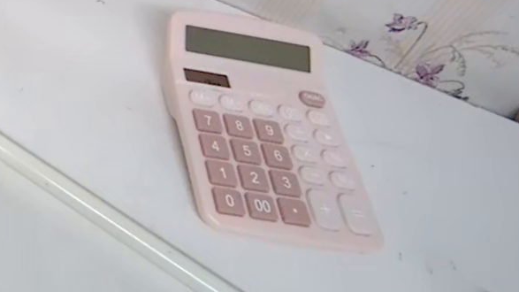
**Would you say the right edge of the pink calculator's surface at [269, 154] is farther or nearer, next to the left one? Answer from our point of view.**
Farther.

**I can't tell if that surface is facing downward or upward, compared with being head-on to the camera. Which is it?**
Upward.

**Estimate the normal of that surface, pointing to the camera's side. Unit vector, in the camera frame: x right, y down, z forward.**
x=0.56, y=-0.45, z=-0.70

